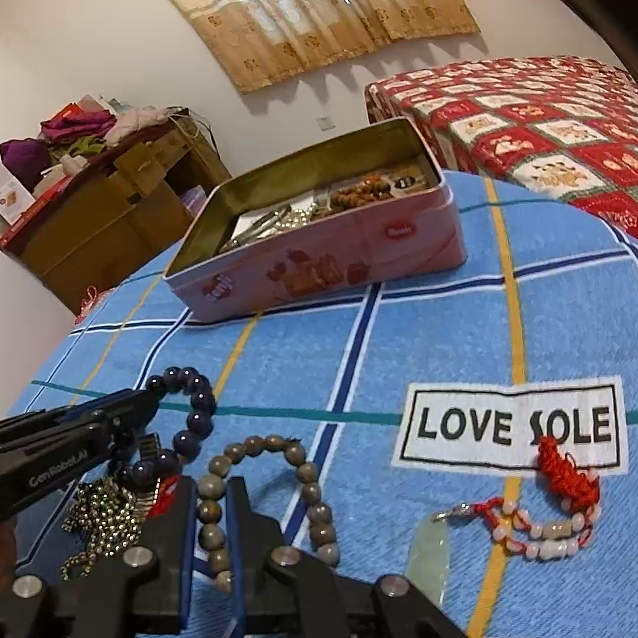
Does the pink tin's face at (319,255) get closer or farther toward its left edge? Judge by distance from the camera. Farther
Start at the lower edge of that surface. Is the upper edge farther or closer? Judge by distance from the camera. Closer
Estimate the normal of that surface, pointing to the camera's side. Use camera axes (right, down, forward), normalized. x=-0.16, y=0.66, z=-0.74
